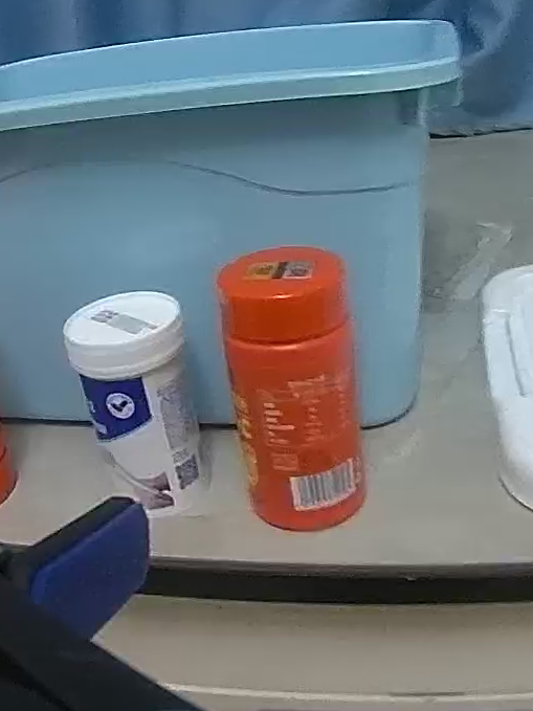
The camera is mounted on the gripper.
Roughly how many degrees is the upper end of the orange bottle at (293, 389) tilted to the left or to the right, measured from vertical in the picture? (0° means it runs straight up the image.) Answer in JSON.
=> {"direction": "left", "degrees": 7}
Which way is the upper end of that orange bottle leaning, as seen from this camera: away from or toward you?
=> toward
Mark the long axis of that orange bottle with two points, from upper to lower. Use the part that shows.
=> (278, 248) and (312, 530)
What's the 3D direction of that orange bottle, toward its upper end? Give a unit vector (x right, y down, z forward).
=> [-0.12, -0.90, -0.41]
